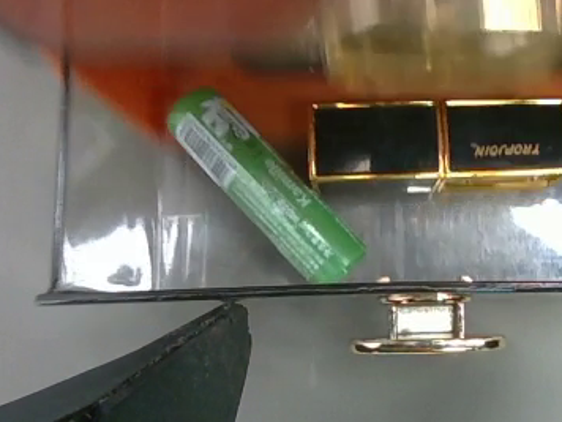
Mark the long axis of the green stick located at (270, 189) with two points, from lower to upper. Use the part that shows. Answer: (349, 277) and (184, 95)
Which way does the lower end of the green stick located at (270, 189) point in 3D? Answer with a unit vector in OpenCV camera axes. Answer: x=0.65, y=0.73, z=-0.23
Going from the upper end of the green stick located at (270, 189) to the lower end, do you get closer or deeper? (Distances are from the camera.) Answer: closer
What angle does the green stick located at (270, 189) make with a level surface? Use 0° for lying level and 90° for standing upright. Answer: 0°
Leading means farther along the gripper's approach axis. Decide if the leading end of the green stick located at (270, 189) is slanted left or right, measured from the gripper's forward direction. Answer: left
